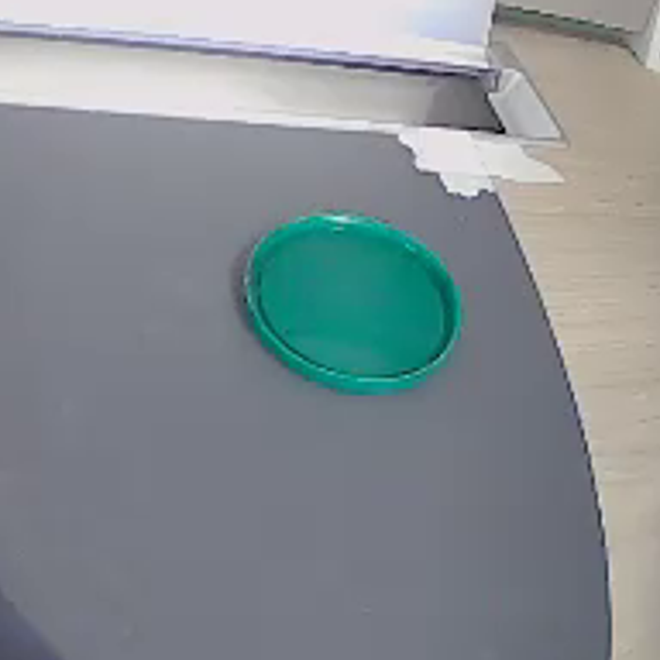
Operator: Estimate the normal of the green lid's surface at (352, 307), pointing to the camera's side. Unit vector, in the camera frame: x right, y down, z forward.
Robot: x=0.25, y=-0.68, z=-0.69
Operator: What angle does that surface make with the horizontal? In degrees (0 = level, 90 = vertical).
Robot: 2 degrees
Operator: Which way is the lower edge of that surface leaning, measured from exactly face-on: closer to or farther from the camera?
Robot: closer
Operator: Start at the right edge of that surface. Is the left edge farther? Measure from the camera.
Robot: no
